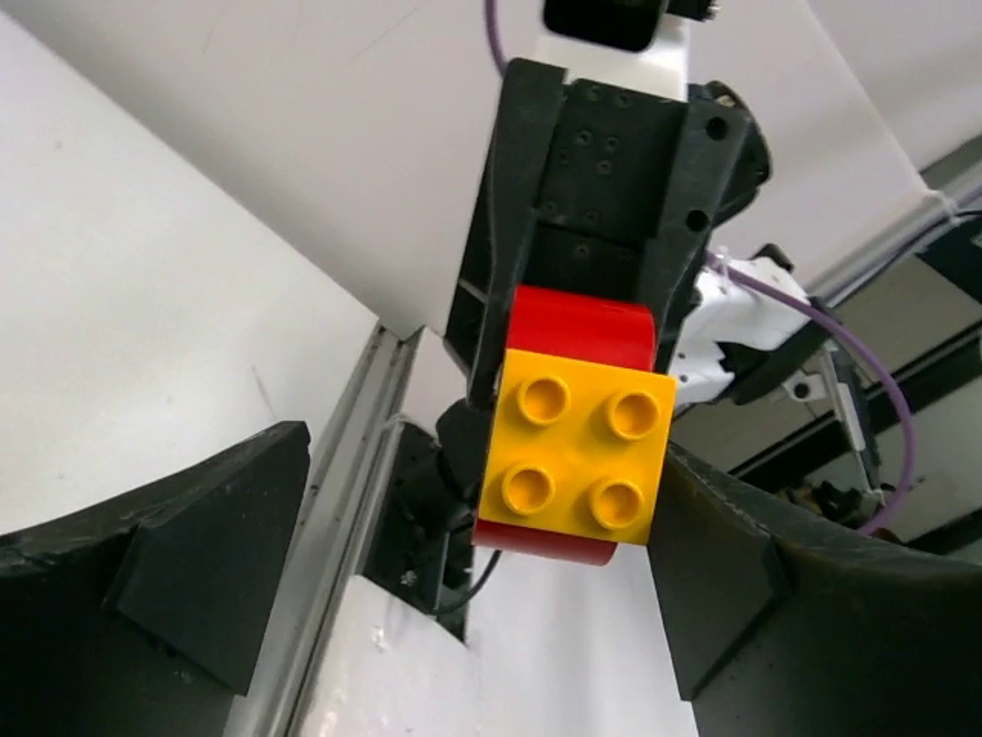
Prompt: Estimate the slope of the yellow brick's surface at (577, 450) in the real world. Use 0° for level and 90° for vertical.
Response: 71°

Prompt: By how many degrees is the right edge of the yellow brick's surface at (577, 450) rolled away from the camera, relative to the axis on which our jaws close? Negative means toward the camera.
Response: -2

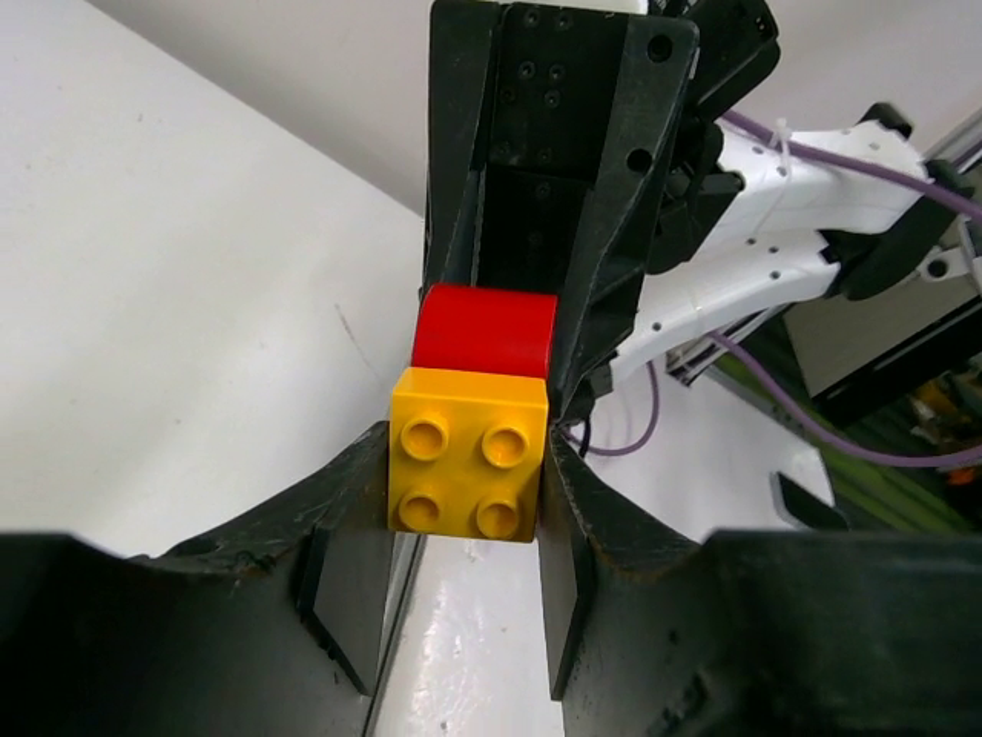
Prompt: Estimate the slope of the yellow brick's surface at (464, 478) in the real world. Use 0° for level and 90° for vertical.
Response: 62°

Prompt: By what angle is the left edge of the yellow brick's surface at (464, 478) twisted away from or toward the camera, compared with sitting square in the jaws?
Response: 1° away from the camera

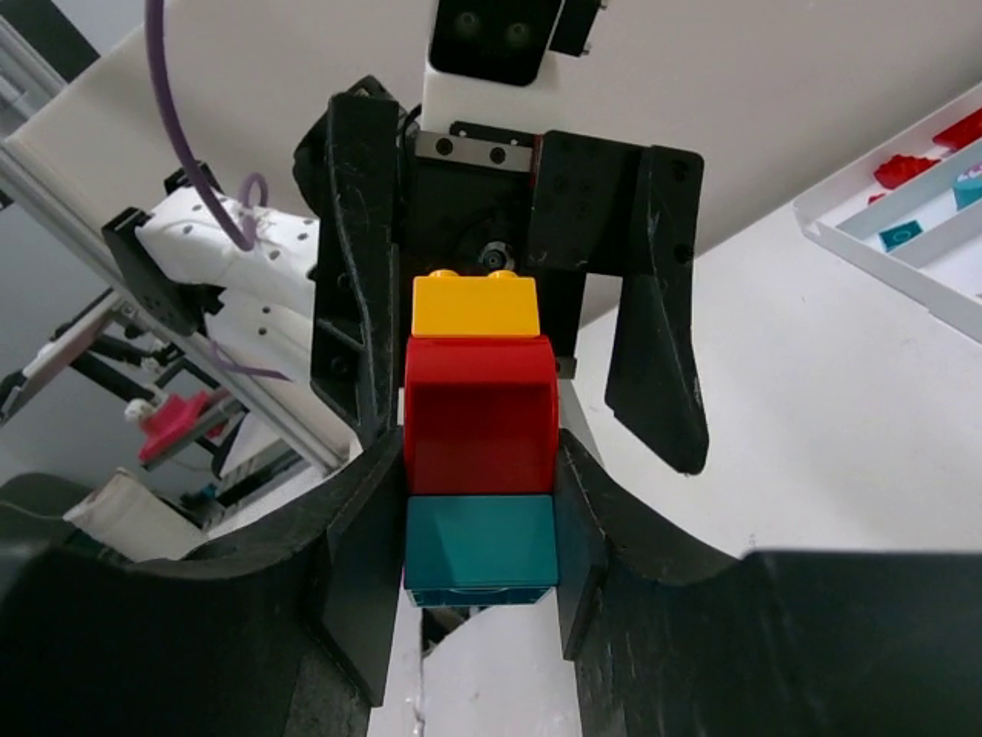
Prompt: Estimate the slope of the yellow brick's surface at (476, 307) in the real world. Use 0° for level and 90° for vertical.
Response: 35°

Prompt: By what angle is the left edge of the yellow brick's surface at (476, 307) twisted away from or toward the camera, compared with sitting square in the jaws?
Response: 2° toward the camera

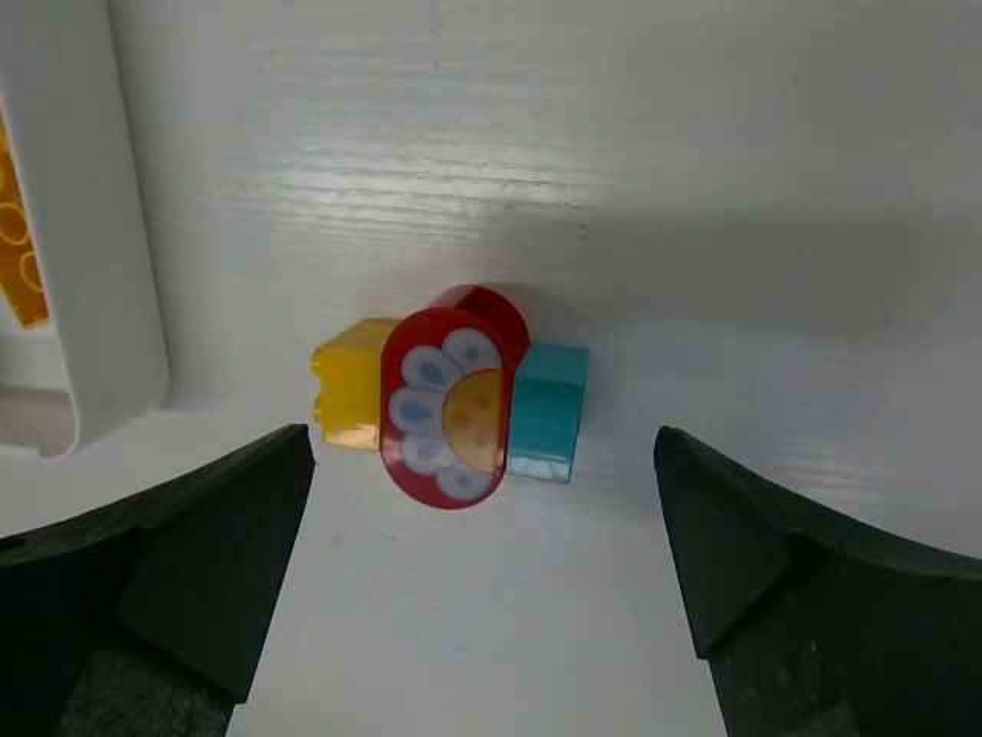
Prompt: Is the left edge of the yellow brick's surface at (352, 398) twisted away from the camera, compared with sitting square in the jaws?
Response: yes

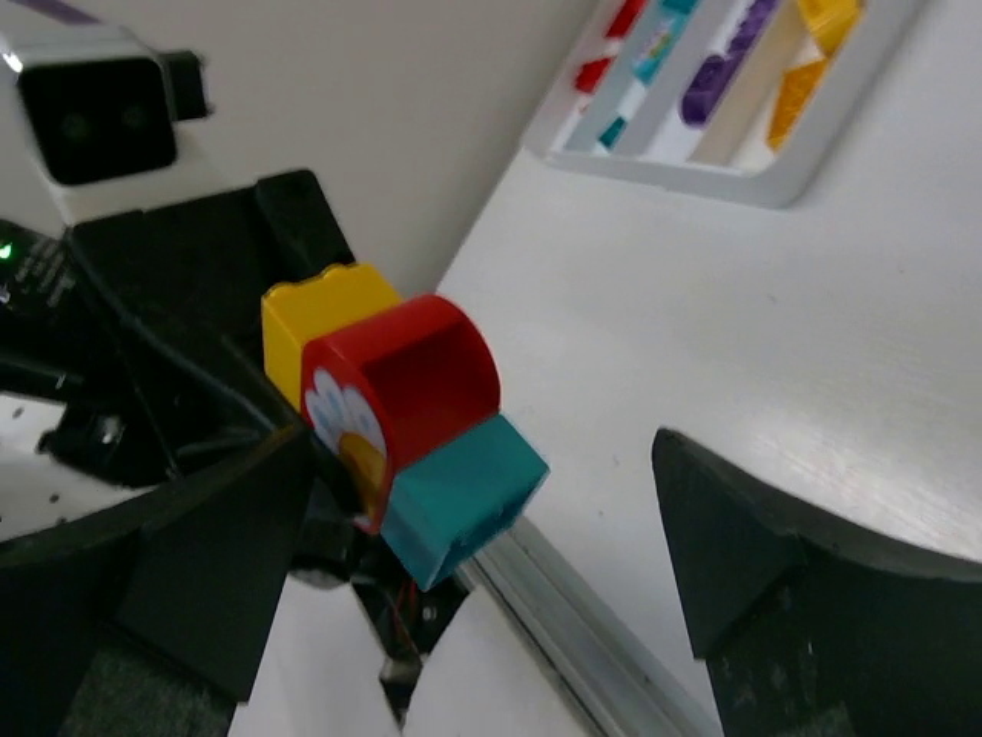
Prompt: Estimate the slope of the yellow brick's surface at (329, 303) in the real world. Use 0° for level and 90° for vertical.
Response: 59°

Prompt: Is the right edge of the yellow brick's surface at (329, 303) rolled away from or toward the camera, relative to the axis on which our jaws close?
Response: away from the camera

